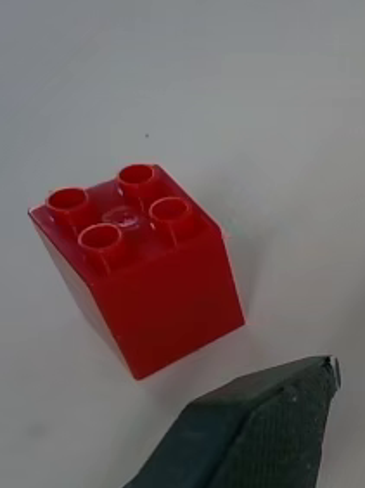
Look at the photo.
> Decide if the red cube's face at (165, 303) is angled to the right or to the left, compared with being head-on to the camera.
right
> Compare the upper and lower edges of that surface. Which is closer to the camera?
upper
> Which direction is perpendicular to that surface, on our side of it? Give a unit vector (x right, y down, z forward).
(0.43, 0.57, -0.70)
